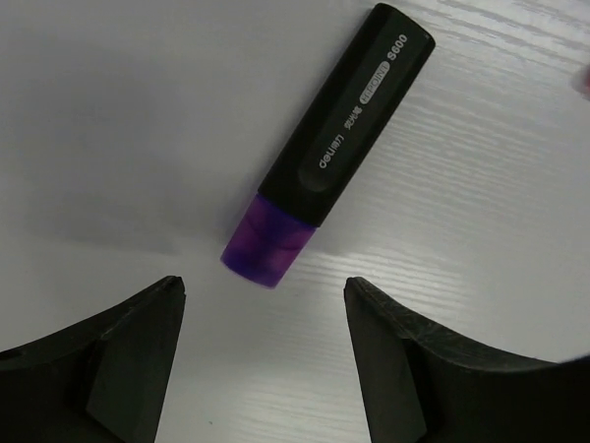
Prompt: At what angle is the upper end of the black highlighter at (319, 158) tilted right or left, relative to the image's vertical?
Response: 33° right.

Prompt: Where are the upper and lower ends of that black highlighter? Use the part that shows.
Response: (411, 19) and (241, 276)

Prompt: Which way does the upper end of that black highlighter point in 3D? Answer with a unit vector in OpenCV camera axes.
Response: [0.55, -0.81, -0.22]

